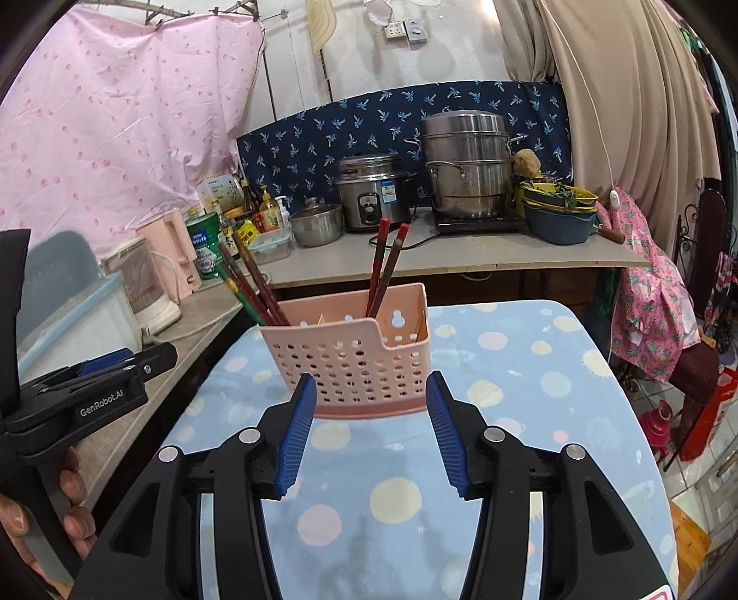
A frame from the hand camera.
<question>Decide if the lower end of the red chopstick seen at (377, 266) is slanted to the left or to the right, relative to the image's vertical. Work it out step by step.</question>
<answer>Ends: lower (367, 316); upper (386, 216)
Result: to the left</answer>
